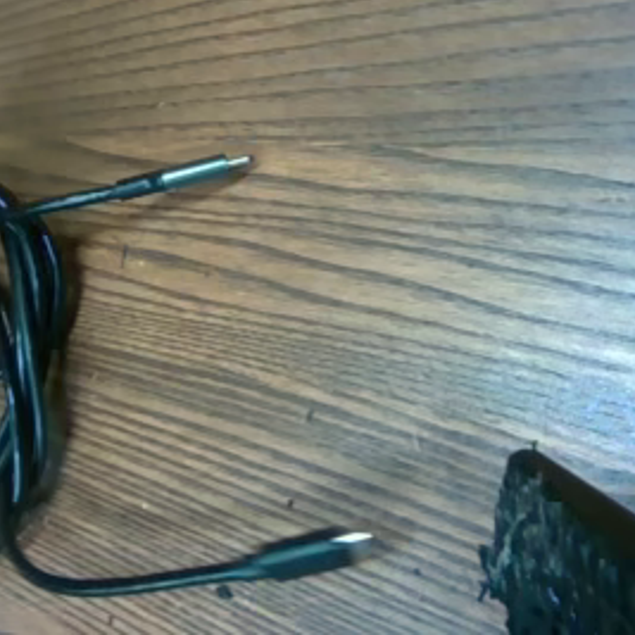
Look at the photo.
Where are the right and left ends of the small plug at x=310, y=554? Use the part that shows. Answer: x=375, y=541 and x=247, y=567
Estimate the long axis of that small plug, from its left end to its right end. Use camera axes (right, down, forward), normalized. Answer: x=0.87, y=-0.32, z=-0.37
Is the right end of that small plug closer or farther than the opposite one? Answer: Closer
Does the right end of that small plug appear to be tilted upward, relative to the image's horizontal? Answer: Yes
